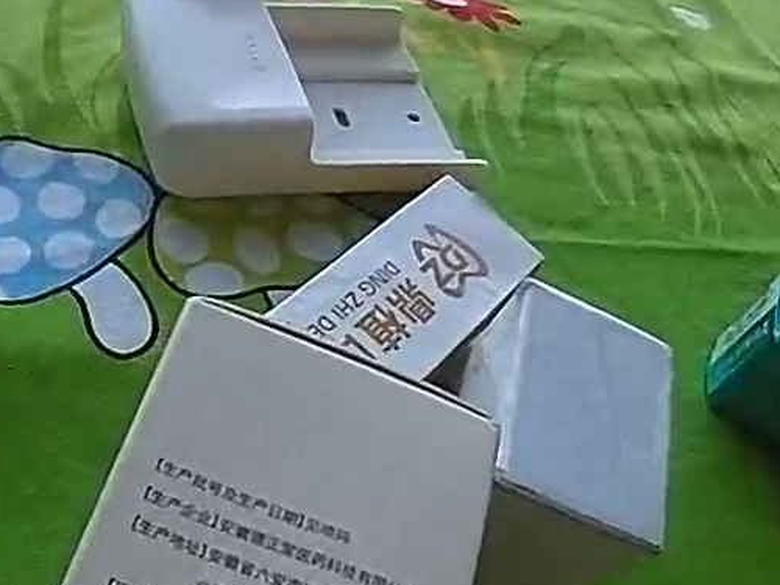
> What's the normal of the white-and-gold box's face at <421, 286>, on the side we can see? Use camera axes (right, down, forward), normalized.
[0.37, -0.59, -0.72]
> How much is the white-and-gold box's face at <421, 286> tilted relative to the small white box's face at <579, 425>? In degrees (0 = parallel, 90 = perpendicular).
3 degrees
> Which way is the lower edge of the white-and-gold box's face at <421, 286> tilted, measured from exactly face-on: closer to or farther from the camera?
closer
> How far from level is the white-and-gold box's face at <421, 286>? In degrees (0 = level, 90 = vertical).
2 degrees
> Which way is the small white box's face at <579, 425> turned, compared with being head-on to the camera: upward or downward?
up
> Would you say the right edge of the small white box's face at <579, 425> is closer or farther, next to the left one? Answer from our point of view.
farther
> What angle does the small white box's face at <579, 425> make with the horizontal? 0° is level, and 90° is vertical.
3 degrees
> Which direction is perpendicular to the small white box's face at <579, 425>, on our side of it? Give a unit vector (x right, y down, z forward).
[0.35, -0.56, -0.75]
